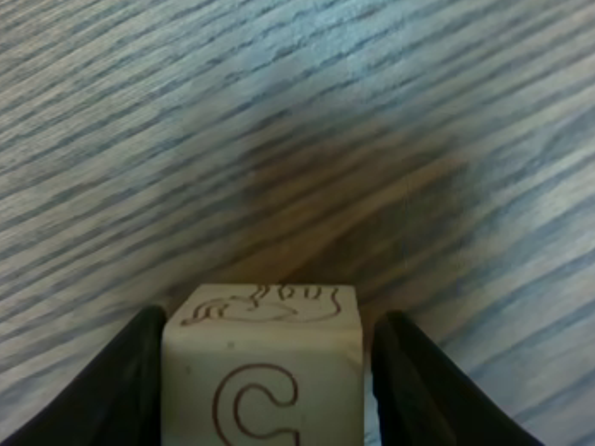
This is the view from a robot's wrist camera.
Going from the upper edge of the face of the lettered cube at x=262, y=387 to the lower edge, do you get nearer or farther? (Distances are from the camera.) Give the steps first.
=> Normal (right, down, forward): (-0.03, 0.11, -0.99)
Result: farther
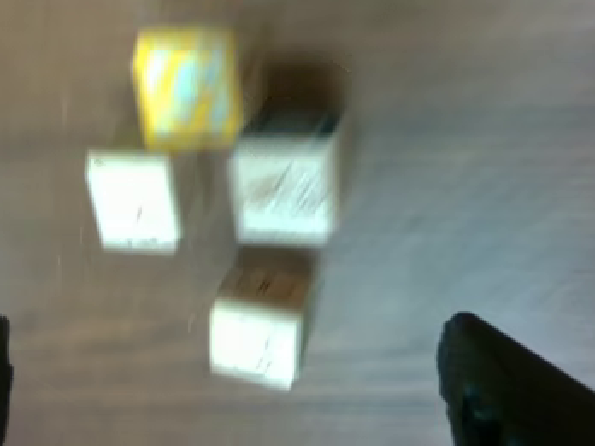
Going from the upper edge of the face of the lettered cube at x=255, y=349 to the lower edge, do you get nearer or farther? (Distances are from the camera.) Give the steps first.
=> Normal (right, down, forward): (-0.19, 0.46, -0.87)
Result: farther
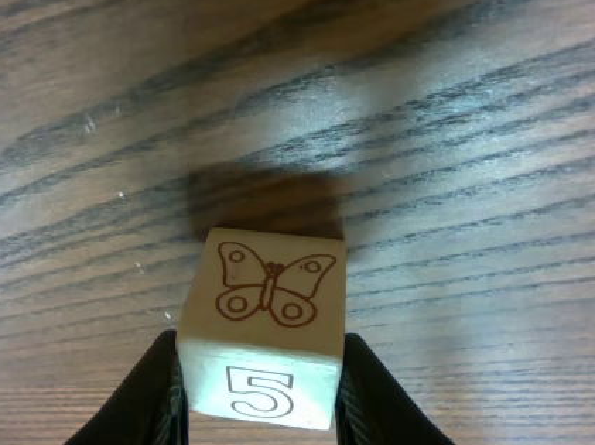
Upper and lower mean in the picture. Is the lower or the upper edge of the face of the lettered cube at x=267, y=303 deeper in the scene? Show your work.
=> Normal (right, down, forward): (0.03, -0.71, -0.71)
Result: the upper edge
